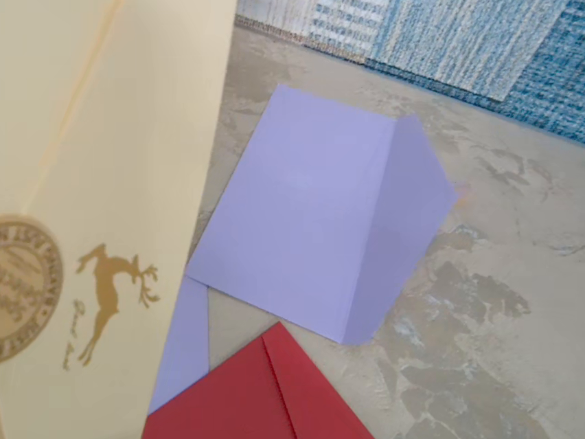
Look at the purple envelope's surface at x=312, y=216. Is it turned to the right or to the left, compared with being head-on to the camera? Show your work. Normal (right, down, forward): (0.21, -0.63, -0.75)
Result: right
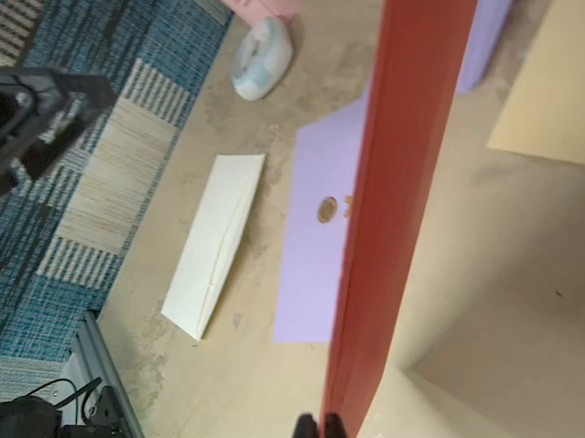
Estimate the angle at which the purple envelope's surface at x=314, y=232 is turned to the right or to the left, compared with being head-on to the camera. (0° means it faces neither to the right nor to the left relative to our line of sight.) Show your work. Normal (right, down, forward): (-0.70, -0.35, -0.62)
Result: 45° left
